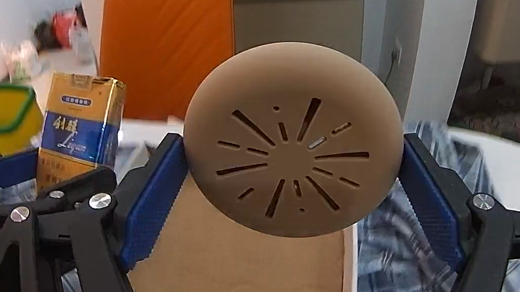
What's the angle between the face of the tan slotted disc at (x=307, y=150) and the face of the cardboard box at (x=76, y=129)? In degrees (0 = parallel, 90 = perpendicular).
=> 36 deg
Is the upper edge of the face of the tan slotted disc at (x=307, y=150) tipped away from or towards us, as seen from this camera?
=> towards us
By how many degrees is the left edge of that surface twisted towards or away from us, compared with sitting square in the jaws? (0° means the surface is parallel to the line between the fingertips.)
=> away from us by 4 deg
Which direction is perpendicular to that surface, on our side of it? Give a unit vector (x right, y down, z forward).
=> (-0.17, 0.47, -0.87)
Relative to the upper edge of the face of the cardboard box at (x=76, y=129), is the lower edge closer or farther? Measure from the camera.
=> closer
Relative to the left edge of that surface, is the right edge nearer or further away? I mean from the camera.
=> nearer
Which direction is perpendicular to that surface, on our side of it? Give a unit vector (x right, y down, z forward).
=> (-0.08, -0.13, -0.99)
